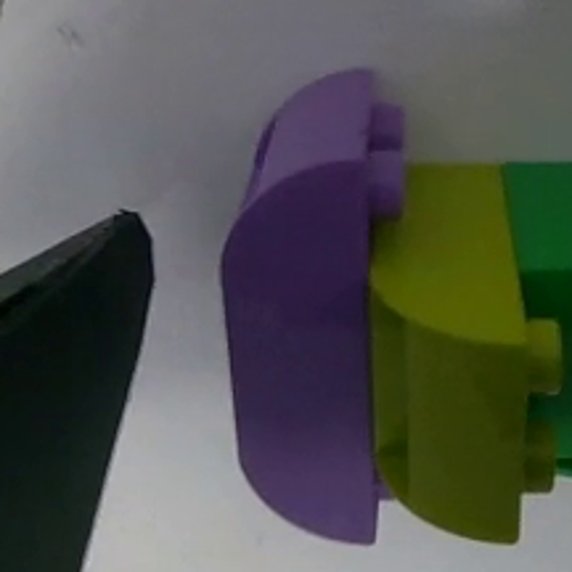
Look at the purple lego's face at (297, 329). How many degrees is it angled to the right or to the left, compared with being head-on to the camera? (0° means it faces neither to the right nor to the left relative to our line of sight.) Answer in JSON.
{"direction": "left", "degrees": 9}

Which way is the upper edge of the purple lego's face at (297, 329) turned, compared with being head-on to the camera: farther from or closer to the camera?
Closer.

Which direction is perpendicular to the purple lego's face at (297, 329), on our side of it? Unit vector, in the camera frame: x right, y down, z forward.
(-0.15, 0.47, -0.87)

